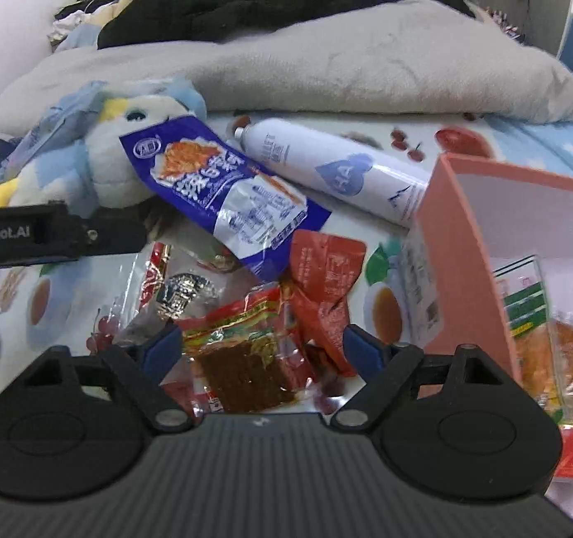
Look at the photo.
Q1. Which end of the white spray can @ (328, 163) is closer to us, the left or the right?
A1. the right end

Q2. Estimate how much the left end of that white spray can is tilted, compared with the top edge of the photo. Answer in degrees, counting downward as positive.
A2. -21

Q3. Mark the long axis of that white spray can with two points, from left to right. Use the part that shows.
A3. (233, 131) and (419, 203)

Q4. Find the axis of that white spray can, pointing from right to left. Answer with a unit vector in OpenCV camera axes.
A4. x=-0.86, y=-0.45, z=0.25

